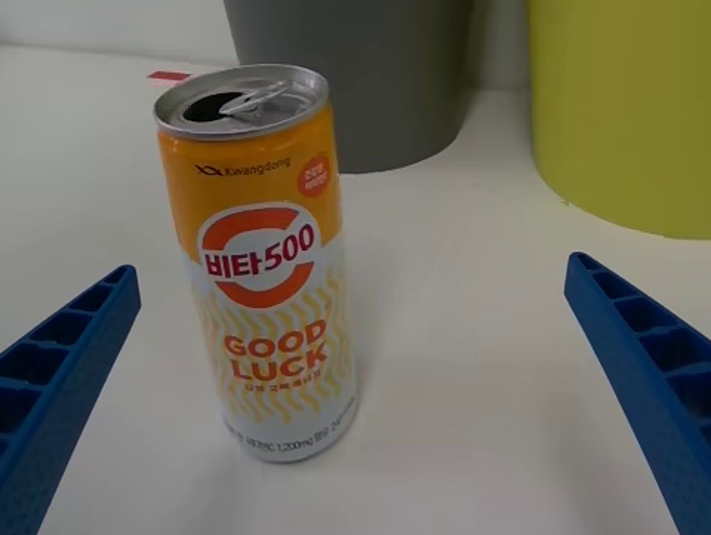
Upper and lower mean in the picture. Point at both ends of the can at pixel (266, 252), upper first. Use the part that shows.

(234, 68) and (303, 458)

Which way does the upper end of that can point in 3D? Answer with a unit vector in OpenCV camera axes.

x=-0.08, y=-0.79, z=-0.61

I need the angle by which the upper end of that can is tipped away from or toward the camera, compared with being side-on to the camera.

Toward the camera by 39°

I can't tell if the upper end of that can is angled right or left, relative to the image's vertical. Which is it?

Left

